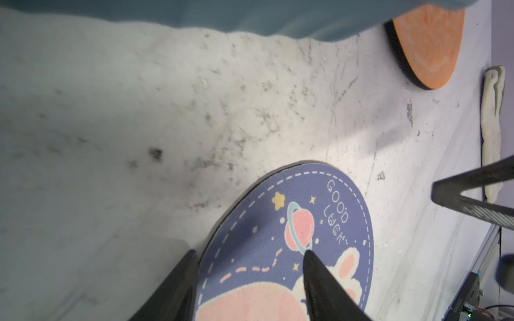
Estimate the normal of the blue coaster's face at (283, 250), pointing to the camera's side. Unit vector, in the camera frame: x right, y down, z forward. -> [0.49, 0.09, -0.87]
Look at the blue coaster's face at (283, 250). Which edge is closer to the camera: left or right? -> left
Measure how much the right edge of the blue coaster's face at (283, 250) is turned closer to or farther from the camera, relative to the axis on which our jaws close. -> farther by 28 degrees
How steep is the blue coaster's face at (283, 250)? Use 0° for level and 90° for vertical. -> 1 degree
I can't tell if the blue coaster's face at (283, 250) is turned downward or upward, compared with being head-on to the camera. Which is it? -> down
